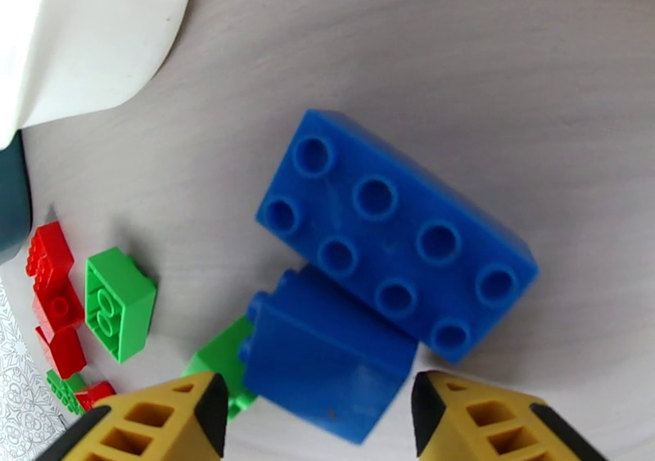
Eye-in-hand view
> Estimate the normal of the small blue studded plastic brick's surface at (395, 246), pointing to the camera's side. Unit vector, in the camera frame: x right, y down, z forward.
x=-0.32, y=0.22, z=-0.92
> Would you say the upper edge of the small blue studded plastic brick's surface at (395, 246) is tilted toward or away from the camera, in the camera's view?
Toward.
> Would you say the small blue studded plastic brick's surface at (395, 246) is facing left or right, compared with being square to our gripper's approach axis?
Left.
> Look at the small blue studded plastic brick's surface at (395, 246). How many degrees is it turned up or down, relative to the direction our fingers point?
16° up.
